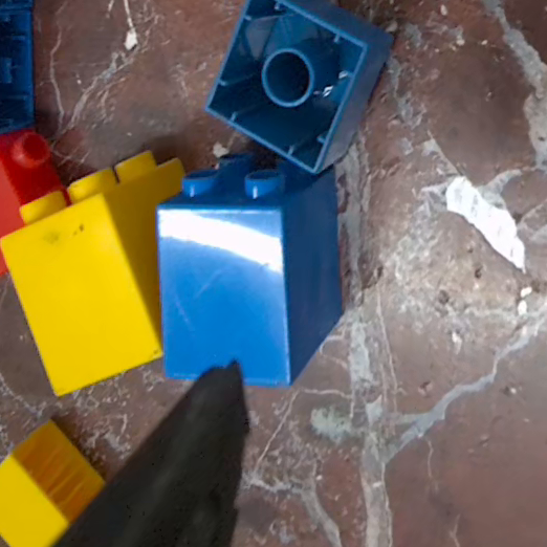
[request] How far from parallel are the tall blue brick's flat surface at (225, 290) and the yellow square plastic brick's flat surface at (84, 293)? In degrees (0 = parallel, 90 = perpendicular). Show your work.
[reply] Normal (right, down, forward): [-0.42, 0.36, -0.83]
Other normal: [-0.43, 0.36, -0.83]
Result: 1 degree
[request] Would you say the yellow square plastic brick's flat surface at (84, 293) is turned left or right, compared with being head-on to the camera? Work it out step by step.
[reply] Normal (right, down, forward): [-0.43, 0.36, -0.83]
Result: left
